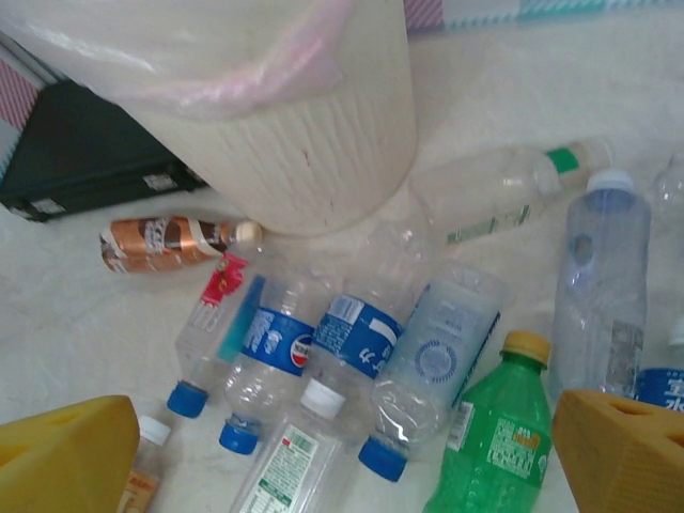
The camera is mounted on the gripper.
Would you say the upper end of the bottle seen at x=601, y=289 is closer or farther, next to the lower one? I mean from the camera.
Farther
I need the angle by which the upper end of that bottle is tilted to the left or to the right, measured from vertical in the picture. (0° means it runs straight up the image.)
7 deg right
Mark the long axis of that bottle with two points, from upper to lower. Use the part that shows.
x=615, y=170 and x=587, y=409
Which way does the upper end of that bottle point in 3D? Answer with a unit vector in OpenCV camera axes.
[0.35, -0.84, 0.40]
